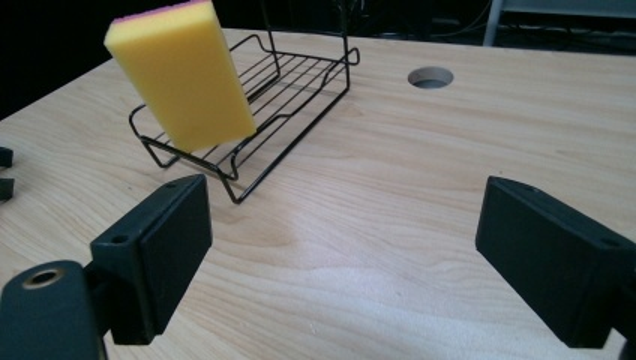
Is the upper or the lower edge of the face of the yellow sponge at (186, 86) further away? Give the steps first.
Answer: Normal (right, down, forward): (0.25, 0.77, -0.59)
Result: lower
